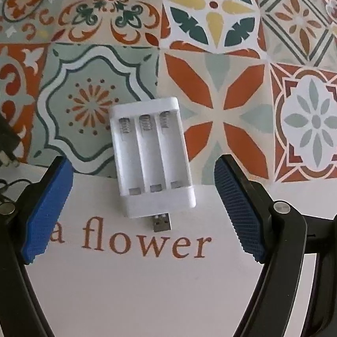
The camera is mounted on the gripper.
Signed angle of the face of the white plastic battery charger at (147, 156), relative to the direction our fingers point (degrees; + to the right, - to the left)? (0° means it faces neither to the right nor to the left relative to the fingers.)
-4
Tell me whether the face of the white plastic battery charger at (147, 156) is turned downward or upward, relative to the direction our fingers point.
Up
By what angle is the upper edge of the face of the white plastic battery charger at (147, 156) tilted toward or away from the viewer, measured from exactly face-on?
0 degrees
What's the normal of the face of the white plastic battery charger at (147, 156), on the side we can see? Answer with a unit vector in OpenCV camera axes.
[0.05, 0.06, -1.00]
